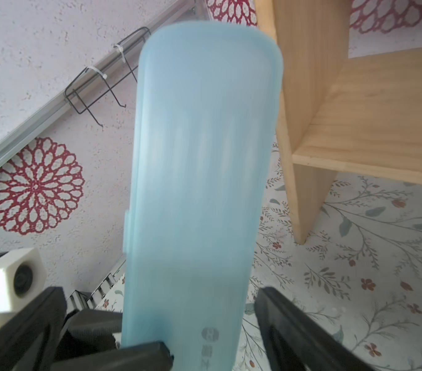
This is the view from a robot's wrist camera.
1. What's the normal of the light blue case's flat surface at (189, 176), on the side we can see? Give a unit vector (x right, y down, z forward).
[0.20, 0.20, -0.96]
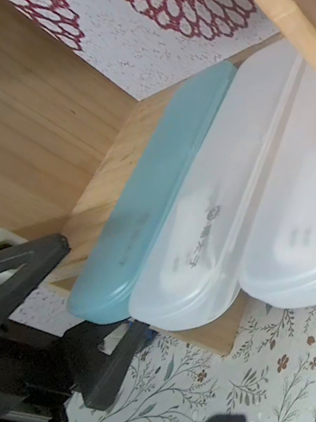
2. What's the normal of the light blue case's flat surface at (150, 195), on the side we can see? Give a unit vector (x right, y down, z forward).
[-0.76, -0.52, -0.39]
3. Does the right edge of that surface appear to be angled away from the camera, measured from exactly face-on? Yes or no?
no
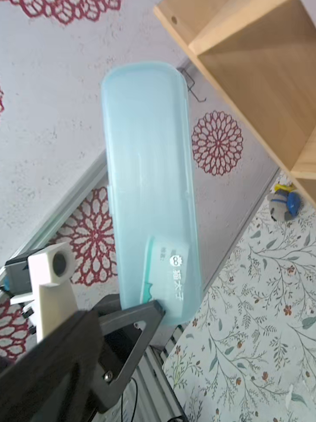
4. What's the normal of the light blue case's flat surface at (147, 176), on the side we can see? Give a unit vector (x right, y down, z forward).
[-0.31, 0.21, -0.93]
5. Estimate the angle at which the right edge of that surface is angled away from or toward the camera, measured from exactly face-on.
toward the camera by 20 degrees
